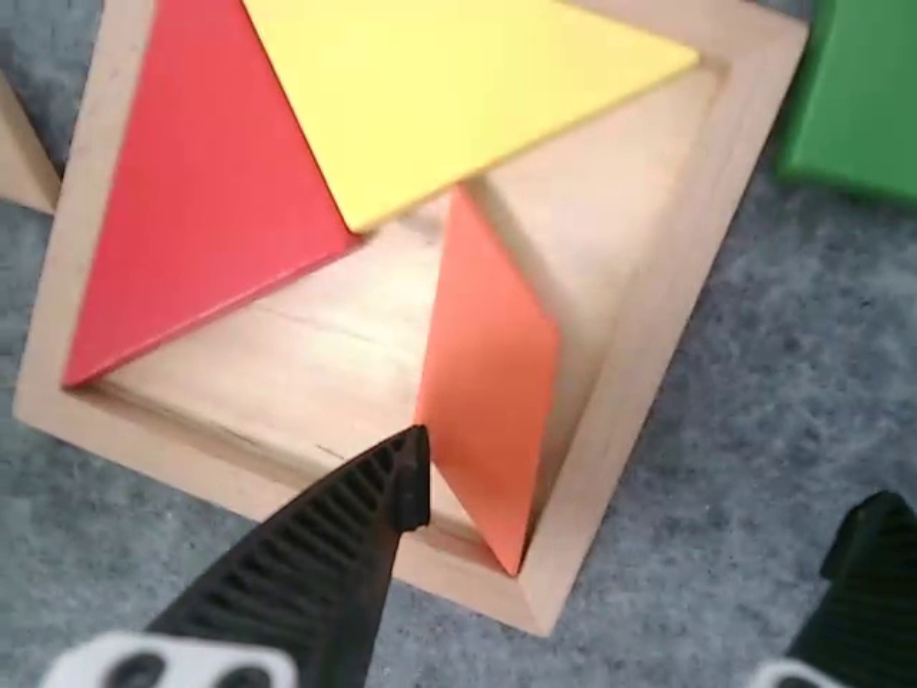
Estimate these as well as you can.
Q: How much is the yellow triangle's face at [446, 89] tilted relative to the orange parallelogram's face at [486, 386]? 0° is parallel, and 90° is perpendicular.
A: 7 degrees
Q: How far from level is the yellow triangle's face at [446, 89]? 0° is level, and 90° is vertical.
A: 2 degrees
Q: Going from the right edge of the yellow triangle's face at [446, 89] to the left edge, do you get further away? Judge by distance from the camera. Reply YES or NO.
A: YES
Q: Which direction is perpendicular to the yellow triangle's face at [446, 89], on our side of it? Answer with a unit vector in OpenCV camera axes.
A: [-0.13, 0.17, -0.98]
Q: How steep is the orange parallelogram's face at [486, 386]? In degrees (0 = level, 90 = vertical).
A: 6 degrees
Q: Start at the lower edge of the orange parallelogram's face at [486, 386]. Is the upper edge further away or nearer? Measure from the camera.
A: Nearer
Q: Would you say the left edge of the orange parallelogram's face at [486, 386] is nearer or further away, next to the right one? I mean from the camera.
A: Further away
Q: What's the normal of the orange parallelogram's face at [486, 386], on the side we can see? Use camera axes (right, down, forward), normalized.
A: [-0.26, 0.15, -0.95]
